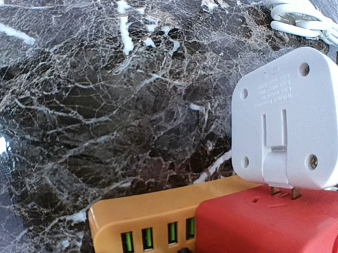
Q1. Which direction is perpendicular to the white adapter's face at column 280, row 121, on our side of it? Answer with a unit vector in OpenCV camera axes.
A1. [-0.94, -0.10, -0.34]

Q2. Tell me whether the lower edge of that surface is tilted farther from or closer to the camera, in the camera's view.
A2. Closer to the camera

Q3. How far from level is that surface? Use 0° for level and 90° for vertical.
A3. 86°

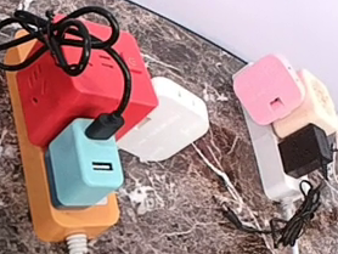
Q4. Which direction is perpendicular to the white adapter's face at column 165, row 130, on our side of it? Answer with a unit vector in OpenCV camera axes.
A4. [0.07, 0.79, -0.61]

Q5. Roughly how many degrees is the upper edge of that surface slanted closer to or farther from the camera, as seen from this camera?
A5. 53° closer to the camera

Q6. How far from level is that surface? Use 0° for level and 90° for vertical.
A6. 88°

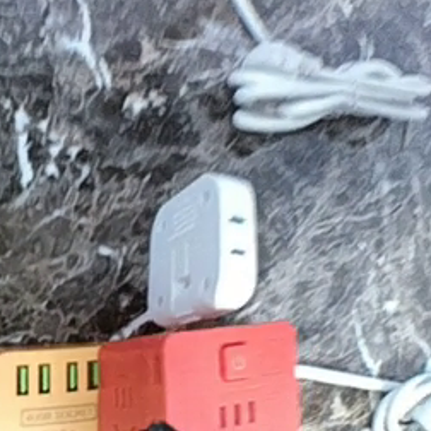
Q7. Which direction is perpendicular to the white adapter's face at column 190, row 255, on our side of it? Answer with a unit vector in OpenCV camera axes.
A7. [-0.86, -0.16, -0.49]

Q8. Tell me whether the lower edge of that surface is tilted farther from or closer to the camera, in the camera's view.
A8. Closer to the camera

